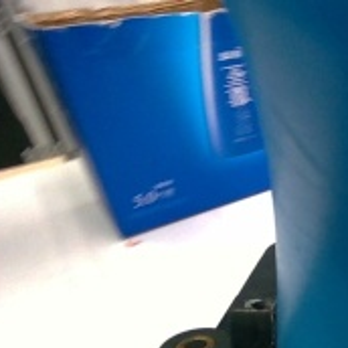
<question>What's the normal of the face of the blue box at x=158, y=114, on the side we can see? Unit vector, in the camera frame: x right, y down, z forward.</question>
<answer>(0.28, 0.36, -0.89)</answer>
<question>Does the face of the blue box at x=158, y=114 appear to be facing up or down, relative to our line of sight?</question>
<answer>down</answer>
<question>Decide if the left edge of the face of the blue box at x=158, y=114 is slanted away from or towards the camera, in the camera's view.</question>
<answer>towards the camera</answer>
